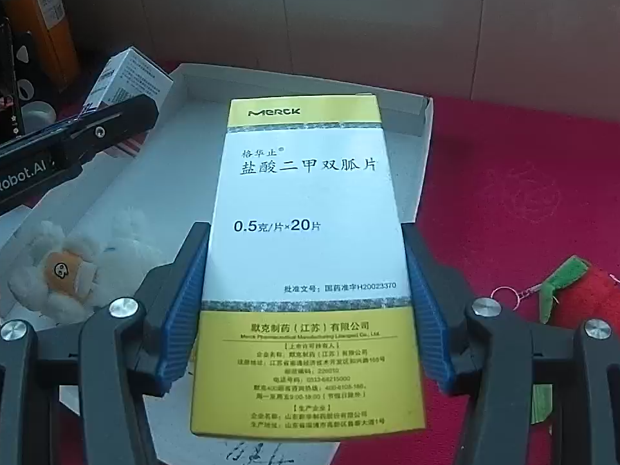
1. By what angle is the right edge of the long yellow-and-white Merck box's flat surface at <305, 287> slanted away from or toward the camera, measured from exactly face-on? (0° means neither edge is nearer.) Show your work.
Normal (right, down, forward): (-0.04, -0.49, -0.87)
Result: toward the camera by 3°
